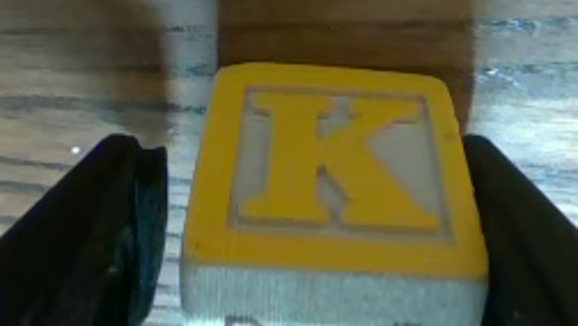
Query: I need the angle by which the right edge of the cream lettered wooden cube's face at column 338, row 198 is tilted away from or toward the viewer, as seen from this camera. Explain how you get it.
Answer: Normal (right, down, forward): x=0.03, y=-0.62, z=-0.79
Result: away from the viewer by 5°
